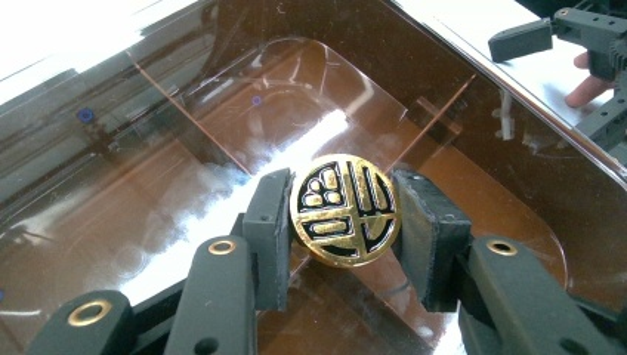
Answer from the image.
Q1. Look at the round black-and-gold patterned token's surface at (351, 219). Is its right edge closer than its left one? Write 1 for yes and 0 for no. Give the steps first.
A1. Normal (right, down, forward): (0.08, -0.33, -0.94)
Result: 0

